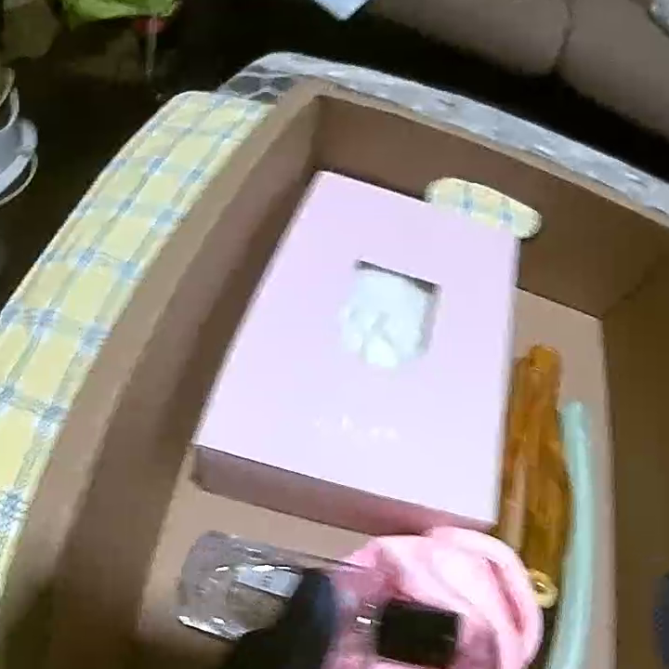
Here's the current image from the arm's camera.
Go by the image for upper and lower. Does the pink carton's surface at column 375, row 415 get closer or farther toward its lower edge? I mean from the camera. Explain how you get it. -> Normal (right, down, forward): [0.17, -0.61, -0.78]
Result: Closer
